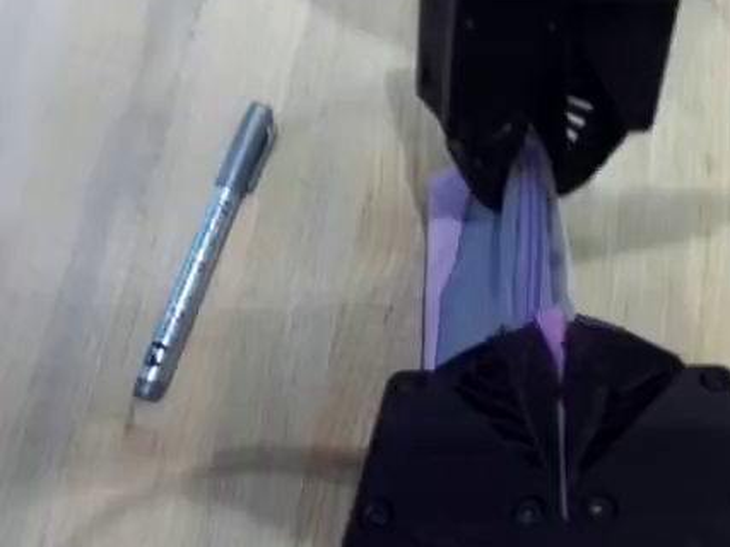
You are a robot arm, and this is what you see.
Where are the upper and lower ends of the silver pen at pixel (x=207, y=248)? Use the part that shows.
(x=266, y=106) and (x=143, y=400)
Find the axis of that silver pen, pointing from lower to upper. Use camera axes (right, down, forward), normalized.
x=0.31, y=-0.93, z=0.18
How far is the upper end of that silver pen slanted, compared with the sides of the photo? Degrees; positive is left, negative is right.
-23
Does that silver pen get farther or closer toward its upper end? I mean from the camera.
farther
